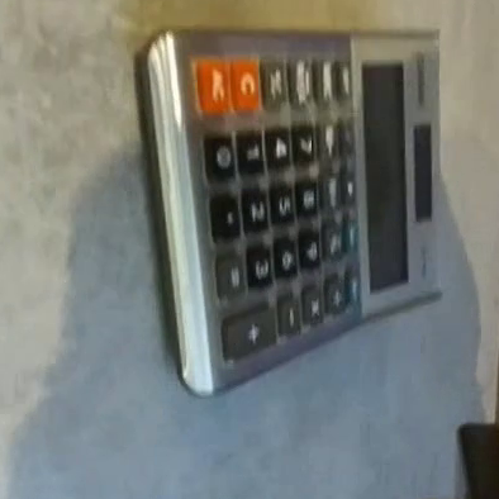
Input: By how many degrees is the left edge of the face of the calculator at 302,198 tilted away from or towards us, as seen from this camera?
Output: 57° towards
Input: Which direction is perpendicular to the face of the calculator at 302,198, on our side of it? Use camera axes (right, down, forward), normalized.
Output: x=0.81, y=0.07, z=-0.58
